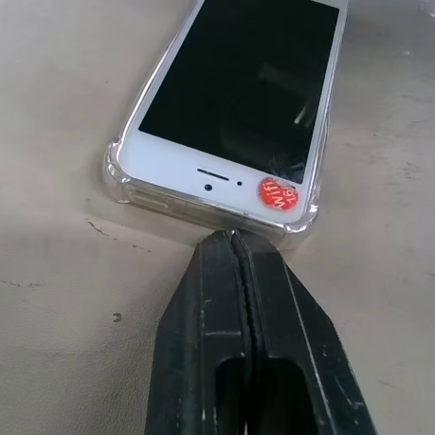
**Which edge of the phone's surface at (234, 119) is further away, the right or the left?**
right

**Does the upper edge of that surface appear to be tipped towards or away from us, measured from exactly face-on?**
away

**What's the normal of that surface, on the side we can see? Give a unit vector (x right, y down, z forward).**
[0.17, -0.48, -0.86]

